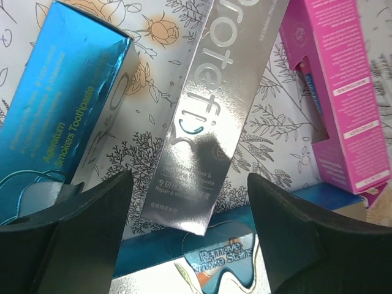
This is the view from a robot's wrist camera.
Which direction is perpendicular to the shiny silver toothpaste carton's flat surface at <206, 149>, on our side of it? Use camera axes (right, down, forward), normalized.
x=0.12, y=0.08, z=-0.99
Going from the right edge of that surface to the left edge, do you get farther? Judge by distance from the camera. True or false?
False
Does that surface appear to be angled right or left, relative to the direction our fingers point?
Right
